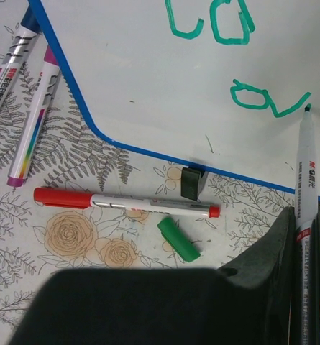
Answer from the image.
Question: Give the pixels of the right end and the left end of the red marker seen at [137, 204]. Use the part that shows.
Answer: [220, 211] and [33, 196]

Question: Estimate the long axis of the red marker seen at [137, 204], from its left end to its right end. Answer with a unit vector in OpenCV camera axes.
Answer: (0.93, 0.09, -0.35)

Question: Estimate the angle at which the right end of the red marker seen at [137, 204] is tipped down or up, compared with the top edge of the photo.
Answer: 5° down

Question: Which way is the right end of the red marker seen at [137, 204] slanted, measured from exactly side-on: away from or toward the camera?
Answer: toward

